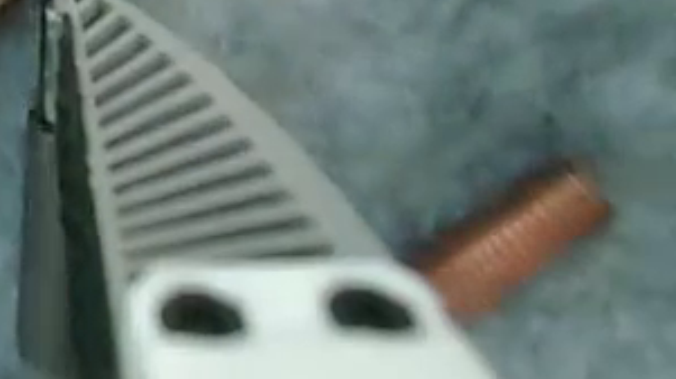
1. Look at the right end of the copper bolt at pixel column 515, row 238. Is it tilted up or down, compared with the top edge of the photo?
up
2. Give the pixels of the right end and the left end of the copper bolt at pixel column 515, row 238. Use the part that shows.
column 593, row 178 and column 438, row 296
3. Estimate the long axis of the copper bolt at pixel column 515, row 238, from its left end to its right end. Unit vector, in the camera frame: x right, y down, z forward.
[0.77, -0.63, -0.12]
